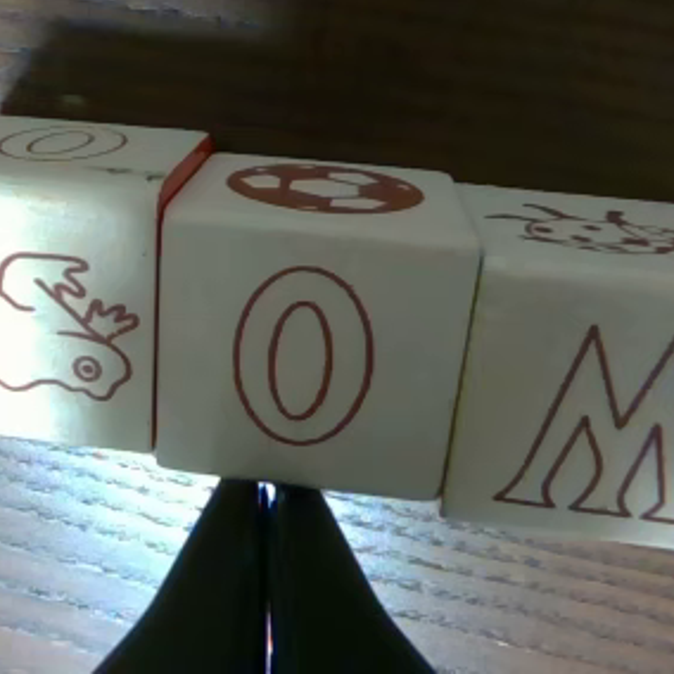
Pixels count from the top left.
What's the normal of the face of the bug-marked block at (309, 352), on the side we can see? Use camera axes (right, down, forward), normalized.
x=-0.03, y=0.40, z=-0.92

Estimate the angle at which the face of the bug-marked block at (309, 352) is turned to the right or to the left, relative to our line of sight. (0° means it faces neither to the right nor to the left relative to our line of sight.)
Left by 4°.

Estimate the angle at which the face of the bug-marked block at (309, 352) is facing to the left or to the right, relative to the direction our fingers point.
Left by 7°.

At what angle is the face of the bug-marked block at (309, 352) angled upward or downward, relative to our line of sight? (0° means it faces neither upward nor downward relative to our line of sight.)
Down by 25°.

